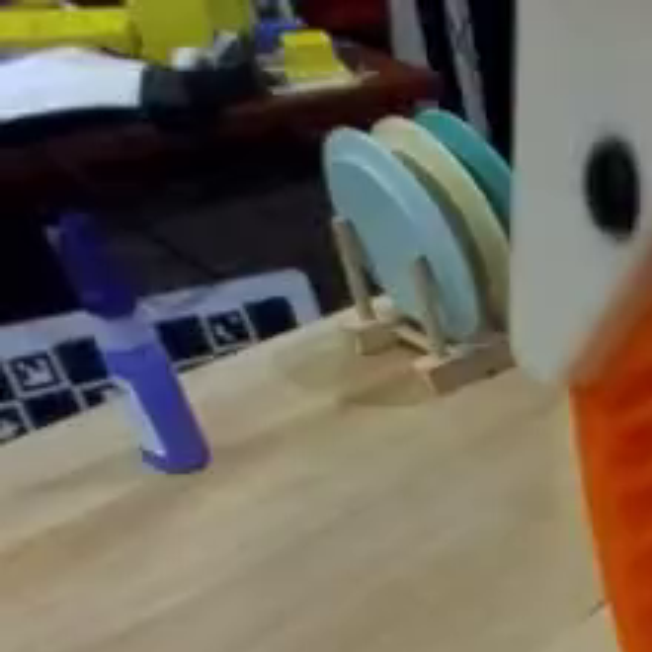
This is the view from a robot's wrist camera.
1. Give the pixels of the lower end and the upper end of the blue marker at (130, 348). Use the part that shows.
(189, 471) and (64, 215)
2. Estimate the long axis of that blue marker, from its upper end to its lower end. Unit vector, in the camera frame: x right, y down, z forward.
x=0.27, y=0.91, z=0.30
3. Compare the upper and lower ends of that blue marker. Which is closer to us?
Upper
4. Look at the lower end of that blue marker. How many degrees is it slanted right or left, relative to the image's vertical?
26° right
